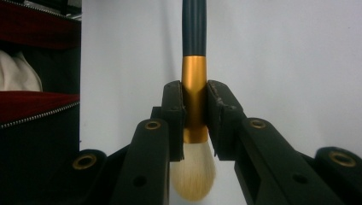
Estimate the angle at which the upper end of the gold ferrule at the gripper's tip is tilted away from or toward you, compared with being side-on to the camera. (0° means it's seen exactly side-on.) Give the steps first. Ends: upper (194,56); lower (196,143)
Axis, lower to upper (right, down, forward): [-0.04, -0.98, -0.19]
Result: toward me by 11 degrees
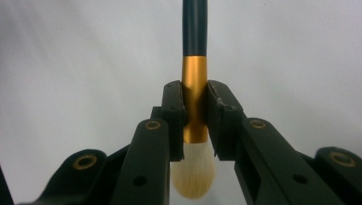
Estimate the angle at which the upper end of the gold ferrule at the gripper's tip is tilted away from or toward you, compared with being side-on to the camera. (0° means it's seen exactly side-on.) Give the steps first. Ends: upper (194,56); lower (197,143)
Axis, lower to upper (right, down, forward): [-0.05, -0.95, -0.30]
Result: toward me by 18 degrees
